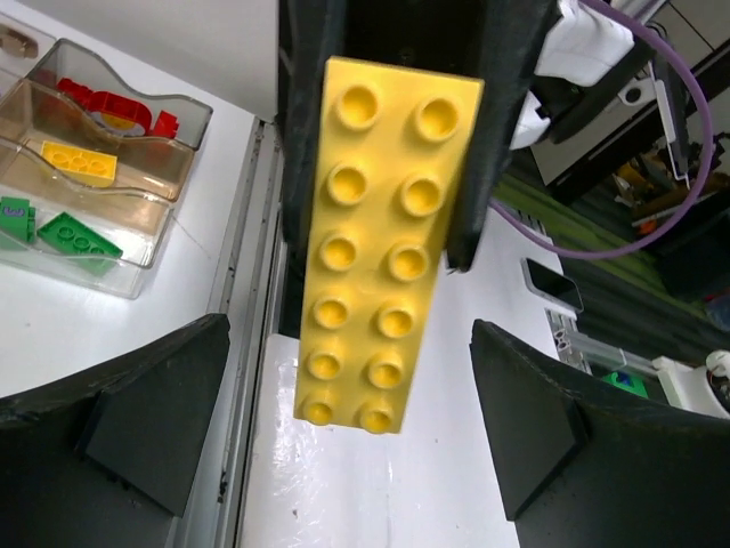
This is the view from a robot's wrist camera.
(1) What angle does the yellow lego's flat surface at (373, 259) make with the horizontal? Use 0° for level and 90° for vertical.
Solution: 67 deg
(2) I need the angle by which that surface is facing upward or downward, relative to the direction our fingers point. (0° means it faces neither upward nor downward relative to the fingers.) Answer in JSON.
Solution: {"direction": "up", "degrees": 26}
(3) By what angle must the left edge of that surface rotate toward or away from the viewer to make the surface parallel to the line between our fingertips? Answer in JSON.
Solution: {"turn": "toward", "degrees": 2}
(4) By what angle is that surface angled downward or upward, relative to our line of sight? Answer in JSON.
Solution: {"direction": "down", "degrees": 22}
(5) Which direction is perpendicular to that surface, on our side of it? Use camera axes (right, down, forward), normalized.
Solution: [-0.04, 0.41, -0.91]
